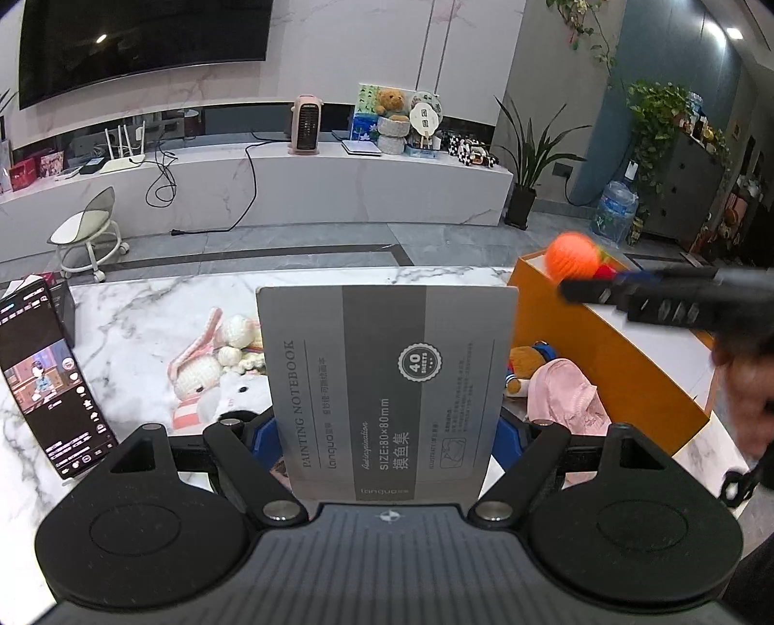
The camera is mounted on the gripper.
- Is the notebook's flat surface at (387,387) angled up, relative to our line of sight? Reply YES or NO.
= NO
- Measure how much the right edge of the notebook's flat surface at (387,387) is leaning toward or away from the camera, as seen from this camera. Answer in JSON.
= {"direction": "away", "degrees": 1}
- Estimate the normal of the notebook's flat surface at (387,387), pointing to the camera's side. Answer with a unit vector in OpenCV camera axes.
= x=0.01, y=0.27, z=-0.96
